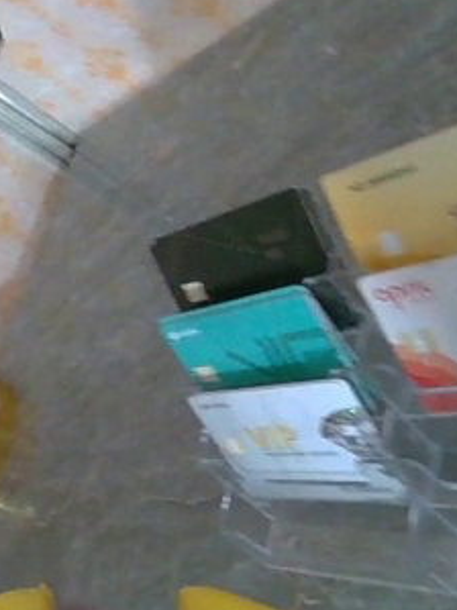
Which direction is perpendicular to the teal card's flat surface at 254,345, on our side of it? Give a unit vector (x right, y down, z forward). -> [-0.56, 0.55, -0.62]
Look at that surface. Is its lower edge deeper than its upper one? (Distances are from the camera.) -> yes
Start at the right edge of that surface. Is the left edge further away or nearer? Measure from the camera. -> further away
